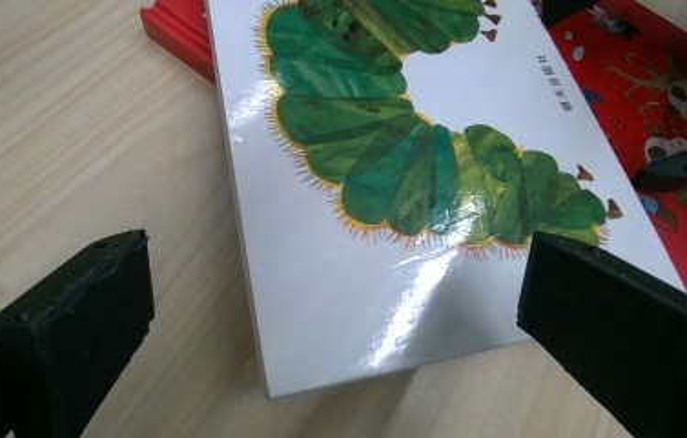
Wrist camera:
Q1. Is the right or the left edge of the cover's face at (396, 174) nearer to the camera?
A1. the left edge

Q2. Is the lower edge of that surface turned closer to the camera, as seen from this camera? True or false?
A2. true

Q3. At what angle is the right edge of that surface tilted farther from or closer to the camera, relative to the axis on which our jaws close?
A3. 8 degrees farther from the camera

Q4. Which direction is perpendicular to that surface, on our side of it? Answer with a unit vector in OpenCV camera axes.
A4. x=0.23, y=-0.38, z=-0.90

